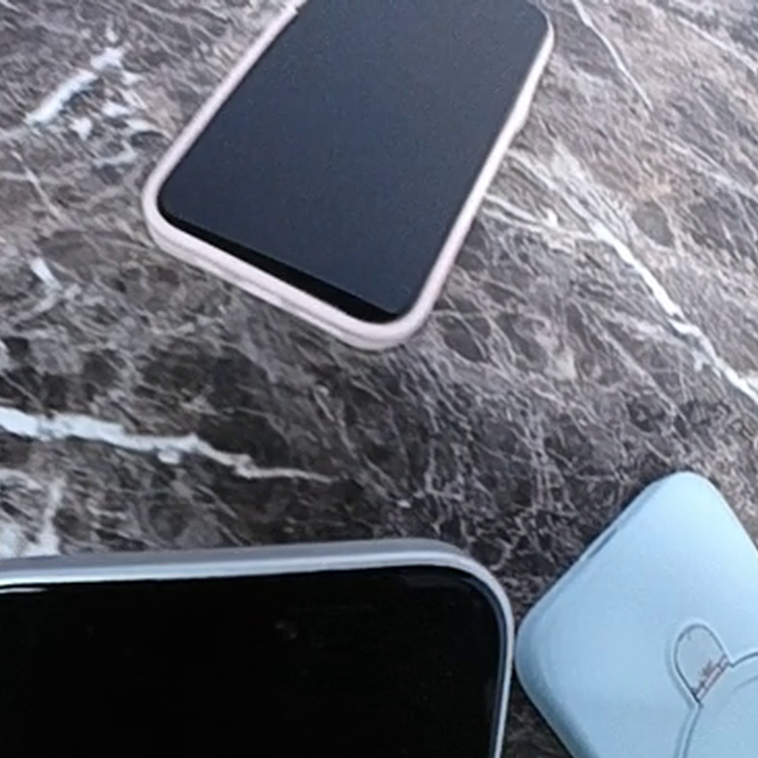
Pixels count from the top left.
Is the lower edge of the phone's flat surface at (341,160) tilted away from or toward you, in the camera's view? toward
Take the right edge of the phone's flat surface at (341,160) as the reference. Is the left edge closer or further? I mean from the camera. closer
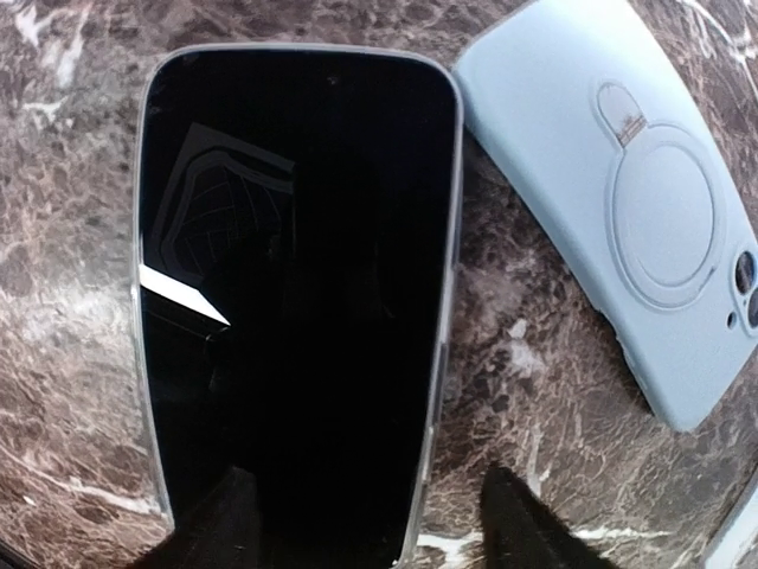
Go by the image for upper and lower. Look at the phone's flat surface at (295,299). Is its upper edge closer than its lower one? yes
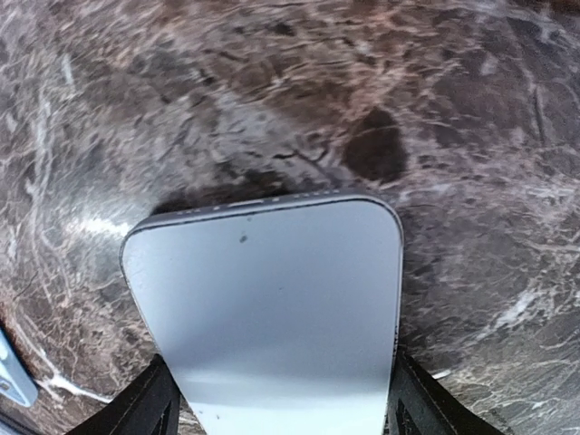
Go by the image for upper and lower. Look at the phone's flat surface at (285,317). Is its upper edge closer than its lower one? yes
